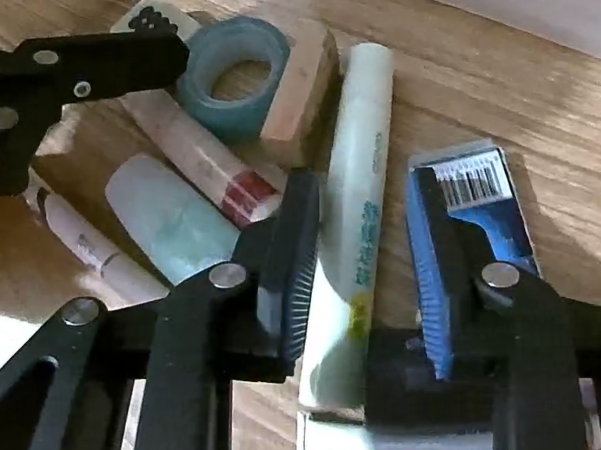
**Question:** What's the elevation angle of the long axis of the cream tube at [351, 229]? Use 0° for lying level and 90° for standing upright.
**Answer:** 4 degrees.

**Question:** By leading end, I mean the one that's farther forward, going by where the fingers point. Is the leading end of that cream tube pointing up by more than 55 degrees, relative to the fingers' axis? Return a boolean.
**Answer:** False

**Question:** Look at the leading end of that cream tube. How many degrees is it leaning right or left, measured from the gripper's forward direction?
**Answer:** 7 degrees right.

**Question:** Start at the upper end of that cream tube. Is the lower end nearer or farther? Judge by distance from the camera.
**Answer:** Nearer.

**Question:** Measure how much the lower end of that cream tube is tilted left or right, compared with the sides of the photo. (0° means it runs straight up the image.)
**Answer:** 7 degrees left.

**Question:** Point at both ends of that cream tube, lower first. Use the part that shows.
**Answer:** [329, 411] and [372, 43]

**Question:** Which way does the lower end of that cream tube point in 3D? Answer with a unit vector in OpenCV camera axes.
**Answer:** (-0.16, 0.93, -0.32)

